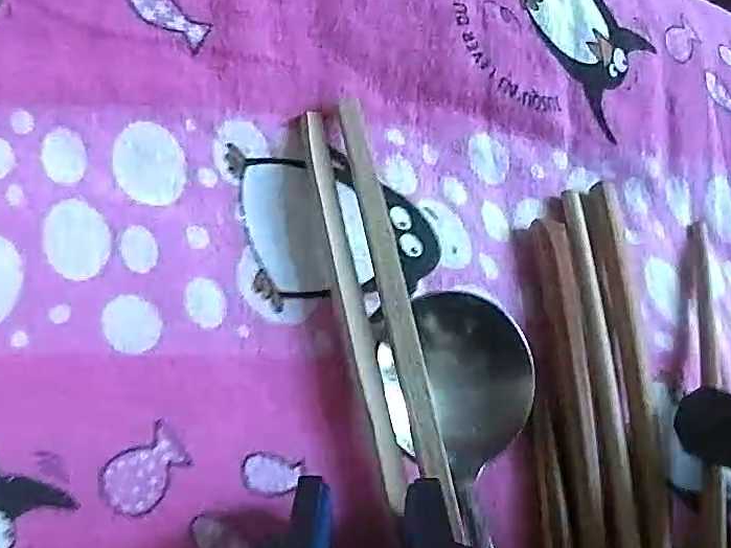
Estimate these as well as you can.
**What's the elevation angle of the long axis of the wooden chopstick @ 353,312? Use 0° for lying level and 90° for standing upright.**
0°

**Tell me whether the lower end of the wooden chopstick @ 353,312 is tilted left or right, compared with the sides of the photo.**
right

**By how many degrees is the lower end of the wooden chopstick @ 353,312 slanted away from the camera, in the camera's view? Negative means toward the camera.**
-30

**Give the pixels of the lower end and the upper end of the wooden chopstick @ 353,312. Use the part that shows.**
399,512 and 308,111

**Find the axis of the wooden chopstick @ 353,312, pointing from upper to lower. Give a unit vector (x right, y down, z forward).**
x=0.21, y=0.85, z=-0.49

